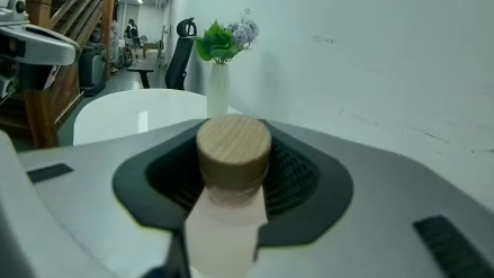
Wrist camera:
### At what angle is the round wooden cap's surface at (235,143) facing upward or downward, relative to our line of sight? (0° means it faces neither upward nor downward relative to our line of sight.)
34° up

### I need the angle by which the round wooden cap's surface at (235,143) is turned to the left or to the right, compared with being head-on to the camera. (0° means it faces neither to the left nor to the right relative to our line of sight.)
2° right

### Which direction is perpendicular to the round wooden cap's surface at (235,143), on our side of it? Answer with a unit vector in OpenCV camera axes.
[0.07, -0.58, -0.81]

